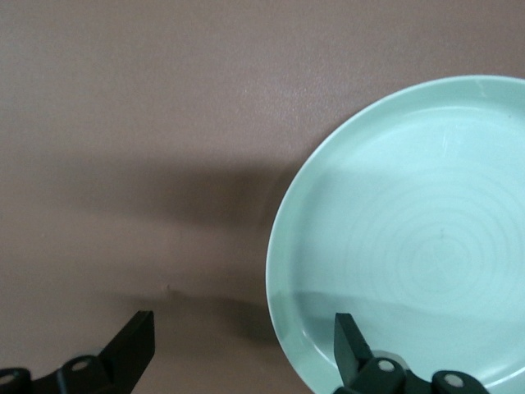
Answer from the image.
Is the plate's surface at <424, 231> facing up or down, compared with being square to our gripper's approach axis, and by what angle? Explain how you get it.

Normal (right, down, forward): [-0.03, 0.18, -0.98]
Fingers: [0.01, -0.08, 1.00]
Result: 6° down

